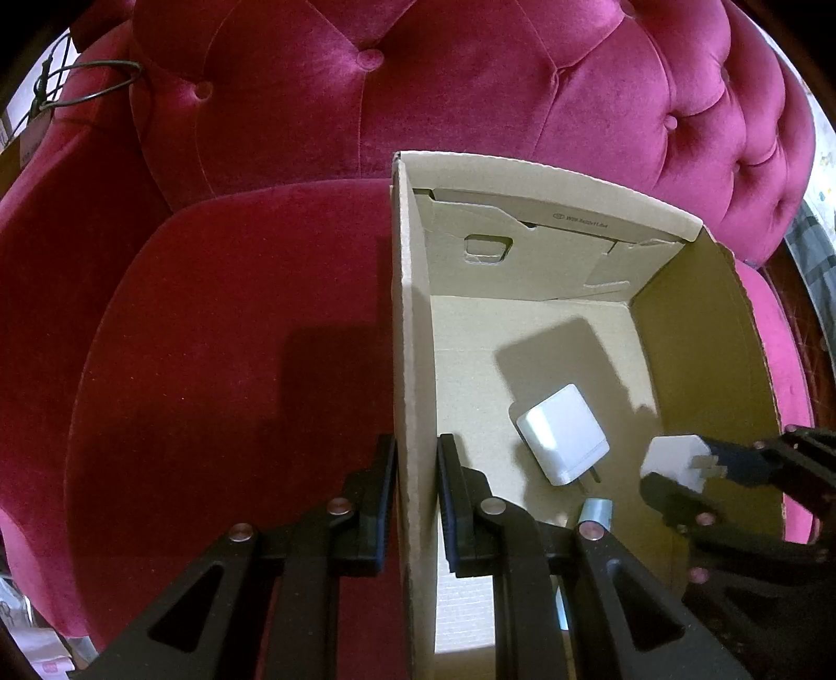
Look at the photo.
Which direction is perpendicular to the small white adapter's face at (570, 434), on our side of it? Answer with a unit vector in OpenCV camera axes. [0.04, -0.45, -0.89]
